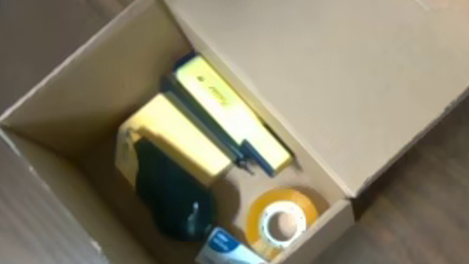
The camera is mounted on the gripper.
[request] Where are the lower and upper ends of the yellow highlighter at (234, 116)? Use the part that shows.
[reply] (283, 168) and (182, 61)
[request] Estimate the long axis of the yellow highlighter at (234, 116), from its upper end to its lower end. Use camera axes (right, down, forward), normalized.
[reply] [0.64, 0.69, -0.33]
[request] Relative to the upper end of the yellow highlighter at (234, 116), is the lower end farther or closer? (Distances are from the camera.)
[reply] closer
